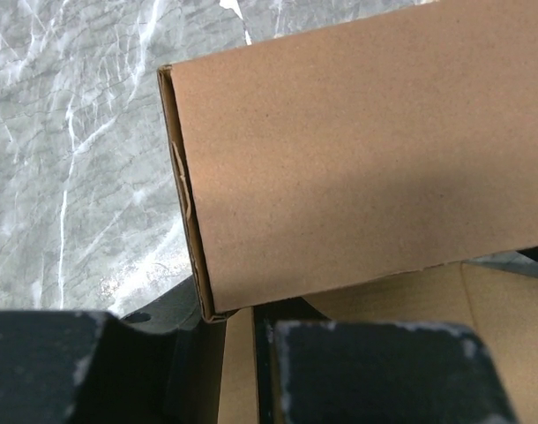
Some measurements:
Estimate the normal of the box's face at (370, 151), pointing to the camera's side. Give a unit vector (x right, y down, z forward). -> [-0.08, -0.18, -0.98]
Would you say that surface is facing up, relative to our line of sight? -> yes
